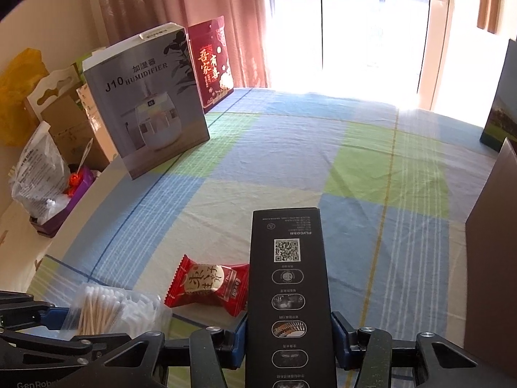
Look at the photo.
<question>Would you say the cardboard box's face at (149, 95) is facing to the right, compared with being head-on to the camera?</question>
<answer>Yes</answer>
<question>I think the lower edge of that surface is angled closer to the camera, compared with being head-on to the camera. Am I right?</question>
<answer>No</answer>
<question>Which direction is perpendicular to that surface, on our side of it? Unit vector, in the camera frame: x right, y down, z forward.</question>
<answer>(0.53, 0.54, -0.66)</answer>
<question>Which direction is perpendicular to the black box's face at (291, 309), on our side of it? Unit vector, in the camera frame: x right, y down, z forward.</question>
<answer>(-0.12, -0.73, -0.67)</answer>
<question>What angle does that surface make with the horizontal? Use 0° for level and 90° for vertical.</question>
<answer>2°</answer>
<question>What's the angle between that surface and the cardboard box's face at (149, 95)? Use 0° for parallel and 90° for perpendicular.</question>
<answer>89°</answer>
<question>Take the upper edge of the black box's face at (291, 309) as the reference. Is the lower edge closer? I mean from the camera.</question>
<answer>Yes</answer>
